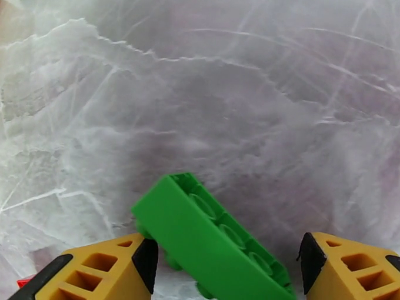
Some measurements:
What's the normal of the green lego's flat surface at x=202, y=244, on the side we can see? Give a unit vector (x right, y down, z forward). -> (-0.22, -0.06, -0.97)
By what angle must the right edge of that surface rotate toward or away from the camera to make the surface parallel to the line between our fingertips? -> turn it away from the camera by 7 deg
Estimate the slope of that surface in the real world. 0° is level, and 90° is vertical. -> 3 deg
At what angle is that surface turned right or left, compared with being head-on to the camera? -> left by 13 deg
